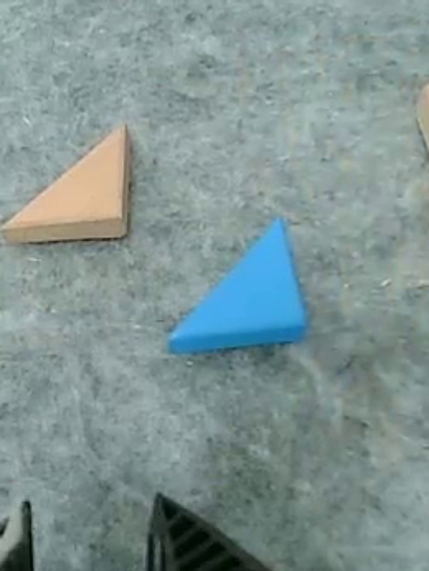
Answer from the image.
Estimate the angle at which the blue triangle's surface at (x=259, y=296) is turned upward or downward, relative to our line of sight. Up by 34°.
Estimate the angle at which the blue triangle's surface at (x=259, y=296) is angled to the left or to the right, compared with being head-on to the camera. Right by 4°.
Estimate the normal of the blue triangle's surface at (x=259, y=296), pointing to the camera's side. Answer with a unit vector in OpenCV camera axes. (0.01, -0.57, -0.82)
